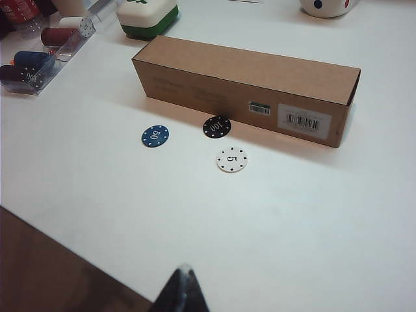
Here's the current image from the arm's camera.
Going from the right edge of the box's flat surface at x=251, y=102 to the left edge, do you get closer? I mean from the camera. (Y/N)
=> N
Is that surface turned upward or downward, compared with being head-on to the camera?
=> down
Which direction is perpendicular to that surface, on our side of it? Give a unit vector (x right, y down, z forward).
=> [-0.48, 0.71, -0.51]
